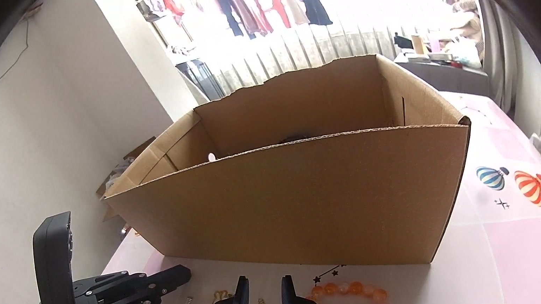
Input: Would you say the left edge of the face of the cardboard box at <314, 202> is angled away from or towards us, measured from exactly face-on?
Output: away from us
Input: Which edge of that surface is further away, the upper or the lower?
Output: the lower edge
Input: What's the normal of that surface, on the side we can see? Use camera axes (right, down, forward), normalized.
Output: (-0.22, 0.56, -0.80)
